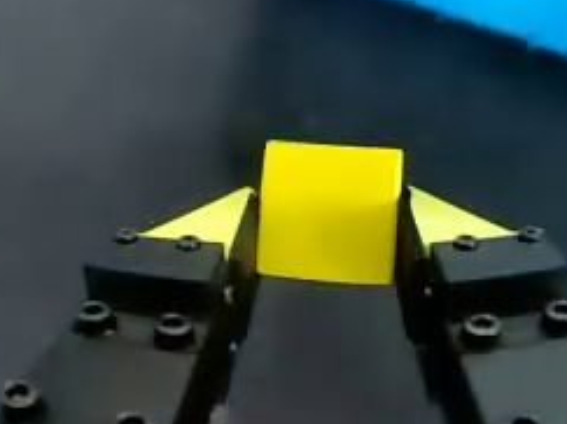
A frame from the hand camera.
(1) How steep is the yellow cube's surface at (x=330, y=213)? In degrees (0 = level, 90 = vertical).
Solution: 3°
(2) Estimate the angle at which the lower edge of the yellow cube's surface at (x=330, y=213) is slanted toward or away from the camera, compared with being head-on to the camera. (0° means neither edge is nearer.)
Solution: 0°
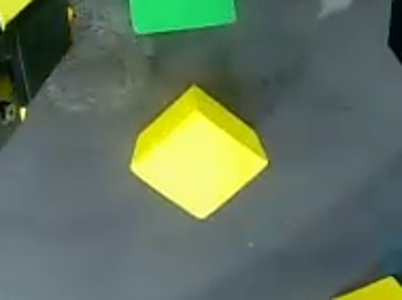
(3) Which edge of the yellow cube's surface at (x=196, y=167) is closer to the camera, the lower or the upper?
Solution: upper
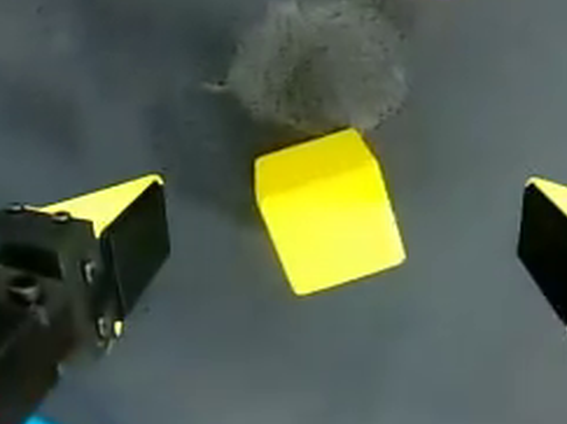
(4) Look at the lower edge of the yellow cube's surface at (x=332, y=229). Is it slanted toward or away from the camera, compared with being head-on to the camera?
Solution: away
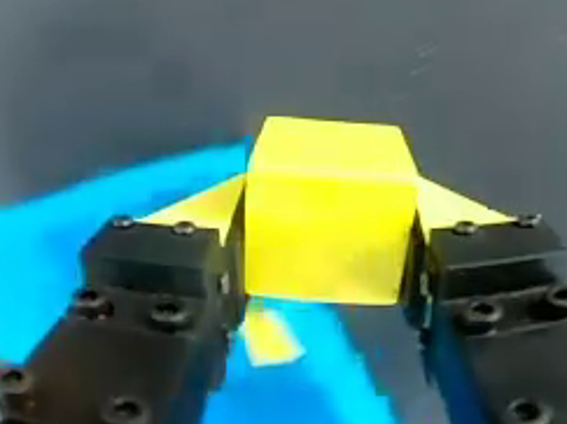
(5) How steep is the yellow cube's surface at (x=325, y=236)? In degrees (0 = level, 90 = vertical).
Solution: 7°
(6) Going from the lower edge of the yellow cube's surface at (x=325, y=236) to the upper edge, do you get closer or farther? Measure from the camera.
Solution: closer
